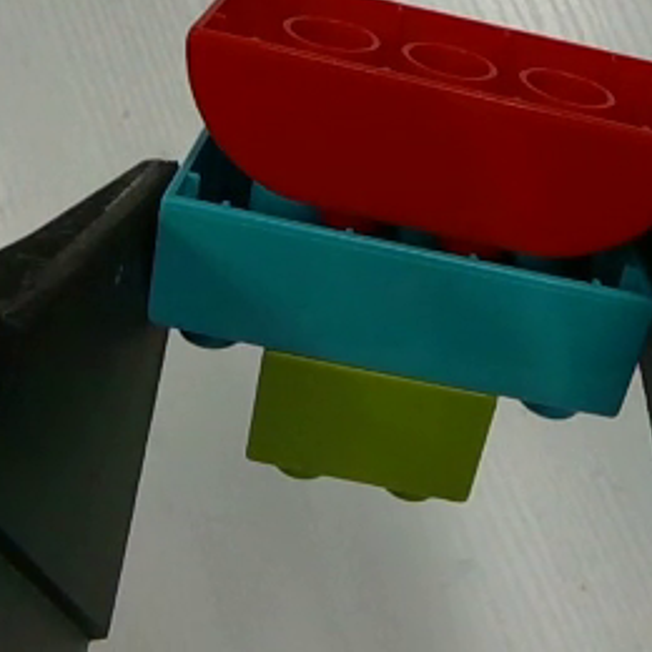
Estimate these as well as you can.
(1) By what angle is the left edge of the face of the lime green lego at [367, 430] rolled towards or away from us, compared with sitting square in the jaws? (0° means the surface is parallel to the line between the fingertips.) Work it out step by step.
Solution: Normal (right, down, forward): x=-0.14, y=0.56, z=-0.81
Line between the fingertips: x=1.00, y=0.01, z=-0.09
Result: Away by 3°.
